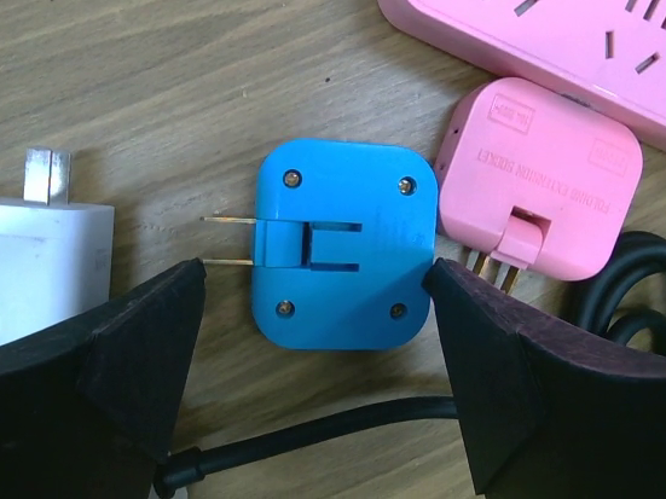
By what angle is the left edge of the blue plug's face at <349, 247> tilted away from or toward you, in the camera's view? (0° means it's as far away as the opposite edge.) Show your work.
Normal (right, down, forward): (0.10, 0.14, -0.98)
Result: toward me by 8°
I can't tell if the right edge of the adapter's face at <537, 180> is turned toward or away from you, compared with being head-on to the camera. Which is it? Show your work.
Normal (right, down, forward): (0.09, 0.15, -0.98)
Result: away from me
